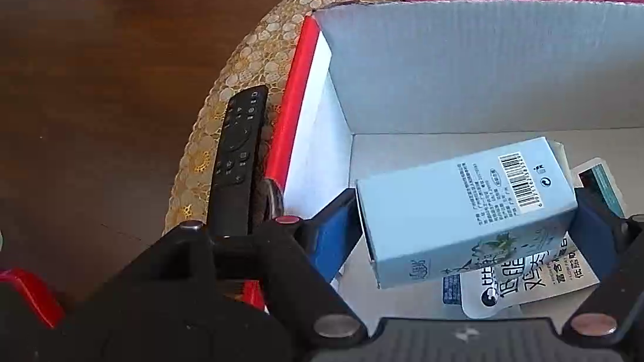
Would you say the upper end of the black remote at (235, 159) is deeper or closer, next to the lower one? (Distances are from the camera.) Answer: Deeper.
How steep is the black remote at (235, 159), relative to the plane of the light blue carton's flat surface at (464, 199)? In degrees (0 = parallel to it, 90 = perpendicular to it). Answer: 0°.
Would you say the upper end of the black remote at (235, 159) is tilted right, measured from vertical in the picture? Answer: Yes.
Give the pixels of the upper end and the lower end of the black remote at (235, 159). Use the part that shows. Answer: (249, 81) and (226, 238)
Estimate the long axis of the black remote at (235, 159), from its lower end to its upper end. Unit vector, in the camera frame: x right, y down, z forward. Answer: [0.02, -0.86, 0.51]
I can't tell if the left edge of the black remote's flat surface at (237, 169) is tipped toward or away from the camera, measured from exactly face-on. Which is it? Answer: Away from the camera.
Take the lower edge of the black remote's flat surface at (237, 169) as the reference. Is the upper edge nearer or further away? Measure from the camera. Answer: Further away.
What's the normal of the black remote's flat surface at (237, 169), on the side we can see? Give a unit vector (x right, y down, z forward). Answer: [-0.41, -0.48, -0.78]
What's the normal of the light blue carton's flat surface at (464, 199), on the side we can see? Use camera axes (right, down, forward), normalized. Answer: [-0.18, -0.50, -0.85]
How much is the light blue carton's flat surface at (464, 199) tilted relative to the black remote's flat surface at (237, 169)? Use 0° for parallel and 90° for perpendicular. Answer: 14°.
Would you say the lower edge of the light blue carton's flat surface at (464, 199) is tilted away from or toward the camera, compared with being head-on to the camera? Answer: Toward the camera.
